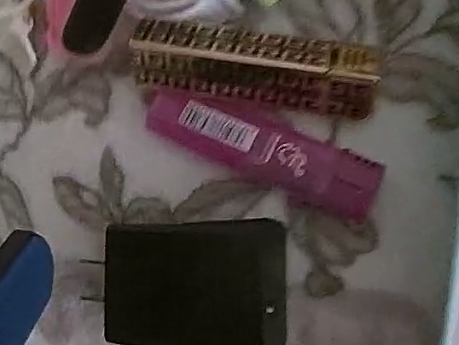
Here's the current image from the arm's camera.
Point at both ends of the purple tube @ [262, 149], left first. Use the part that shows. [148, 98] and [376, 199]
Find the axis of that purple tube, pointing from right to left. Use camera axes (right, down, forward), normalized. [-0.86, -0.41, 0.30]
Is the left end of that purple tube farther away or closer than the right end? farther away
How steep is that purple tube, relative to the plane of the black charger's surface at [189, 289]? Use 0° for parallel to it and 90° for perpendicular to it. 4°
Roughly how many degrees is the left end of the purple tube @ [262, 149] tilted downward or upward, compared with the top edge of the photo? 24° up
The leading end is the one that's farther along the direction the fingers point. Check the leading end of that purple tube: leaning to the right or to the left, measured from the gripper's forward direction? left
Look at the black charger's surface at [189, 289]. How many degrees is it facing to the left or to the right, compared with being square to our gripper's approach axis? 18° left
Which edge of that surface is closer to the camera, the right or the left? right
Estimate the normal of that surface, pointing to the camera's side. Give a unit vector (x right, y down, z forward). [-0.32, -0.17, -0.93]
